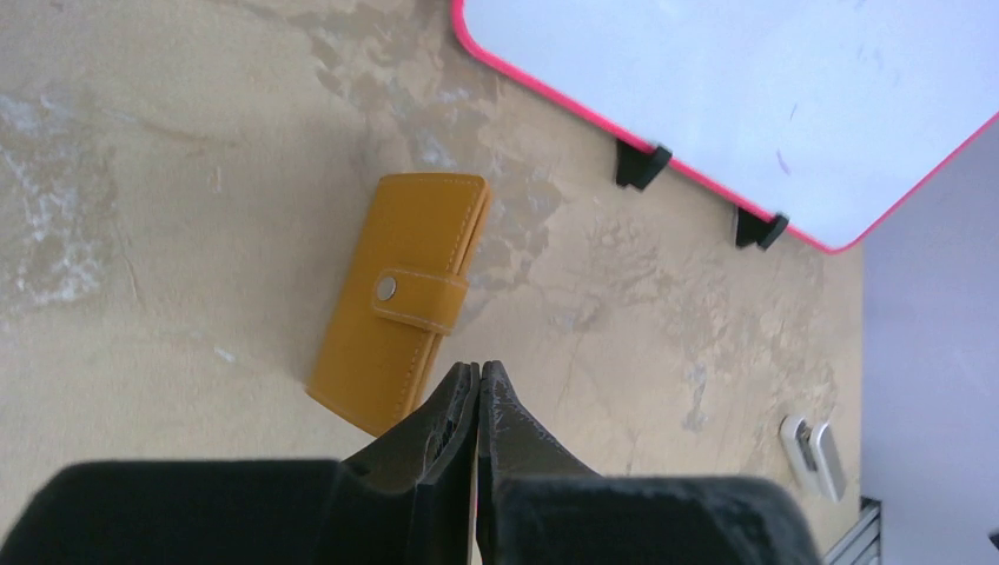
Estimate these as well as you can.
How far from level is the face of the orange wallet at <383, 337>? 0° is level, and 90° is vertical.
76°
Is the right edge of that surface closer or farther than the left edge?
Closer
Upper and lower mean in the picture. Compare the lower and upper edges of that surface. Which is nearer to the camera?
The lower edge
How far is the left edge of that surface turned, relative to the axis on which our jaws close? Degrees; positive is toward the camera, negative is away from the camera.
-36
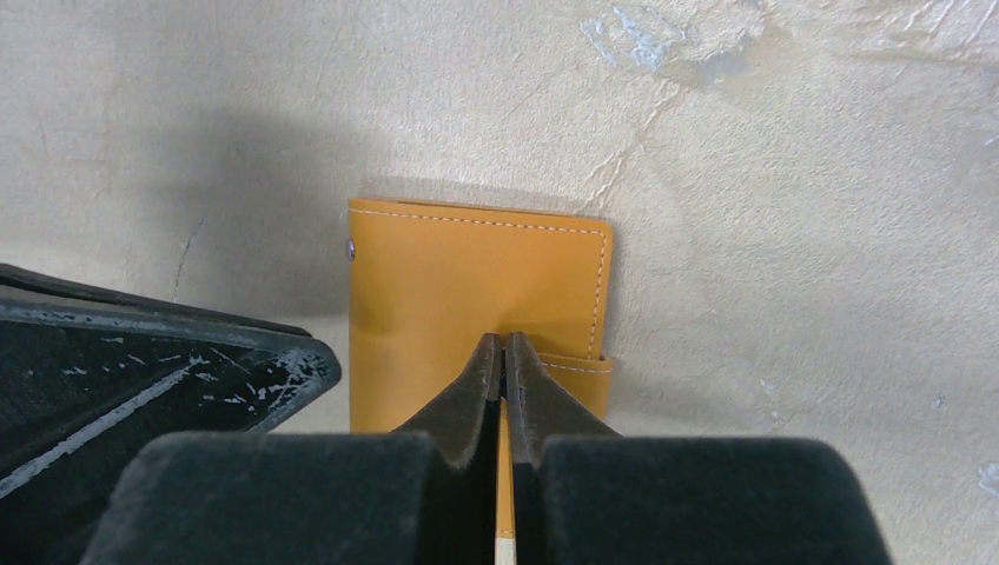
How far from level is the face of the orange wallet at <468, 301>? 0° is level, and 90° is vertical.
4°
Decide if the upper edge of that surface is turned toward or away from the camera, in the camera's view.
Toward the camera
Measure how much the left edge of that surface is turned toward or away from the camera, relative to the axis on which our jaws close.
8° away from the camera
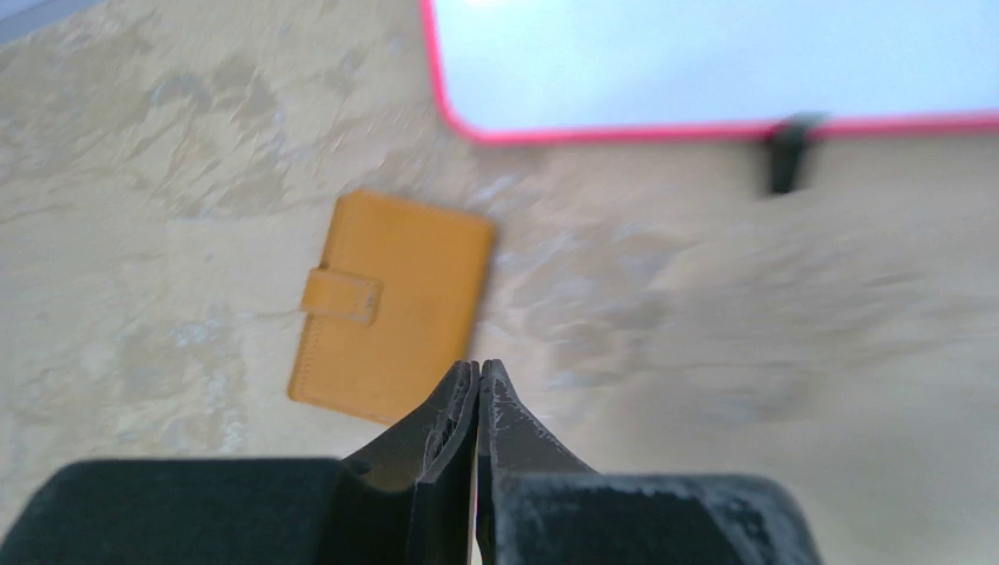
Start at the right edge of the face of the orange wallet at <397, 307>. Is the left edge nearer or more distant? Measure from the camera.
More distant
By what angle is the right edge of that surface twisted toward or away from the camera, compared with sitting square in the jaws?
8° toward the camera
